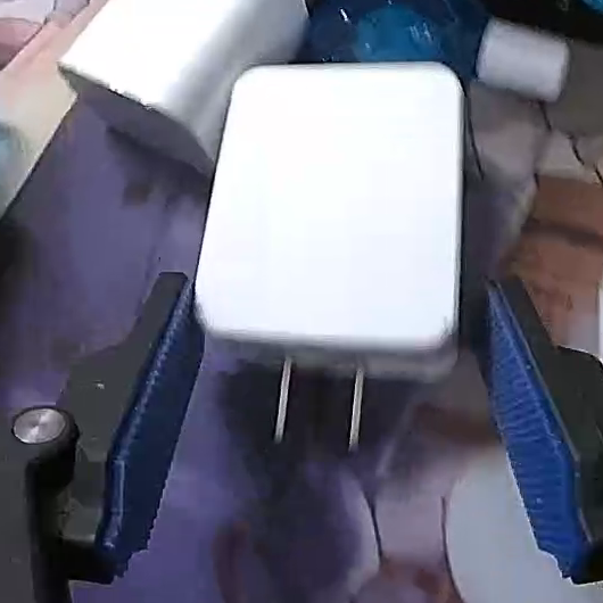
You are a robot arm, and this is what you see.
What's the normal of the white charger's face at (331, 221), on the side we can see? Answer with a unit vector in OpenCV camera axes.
[-0.19, -0.34, -0.92]
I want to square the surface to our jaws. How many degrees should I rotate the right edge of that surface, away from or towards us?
turn it away from us by 9°
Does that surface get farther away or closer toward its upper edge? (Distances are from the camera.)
farther away
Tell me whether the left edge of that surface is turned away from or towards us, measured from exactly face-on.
away from us
